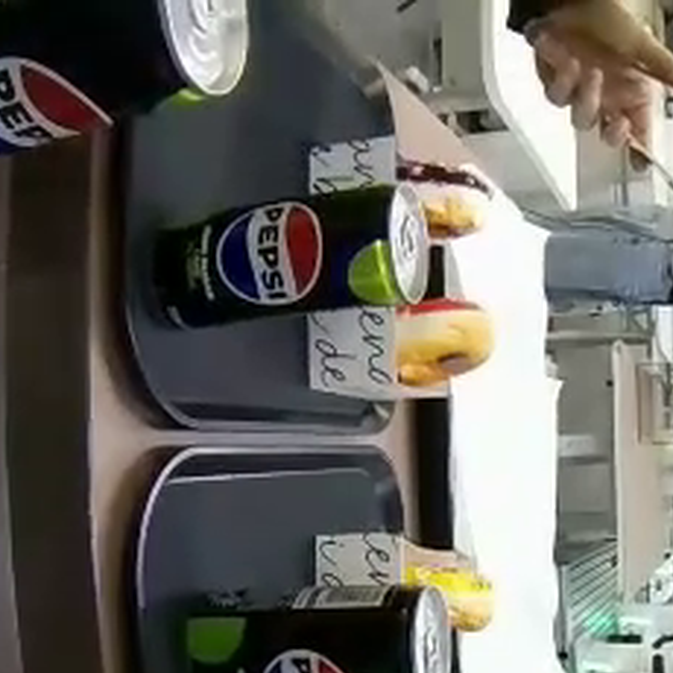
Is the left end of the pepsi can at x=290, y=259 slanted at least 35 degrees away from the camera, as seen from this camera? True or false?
False

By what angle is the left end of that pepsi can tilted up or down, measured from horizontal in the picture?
Down by 10 degrees

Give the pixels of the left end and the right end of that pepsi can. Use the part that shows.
x=154, y=286 and x=427, y=237

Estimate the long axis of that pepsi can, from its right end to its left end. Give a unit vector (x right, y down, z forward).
[-0.91, 0.11, 0.39]

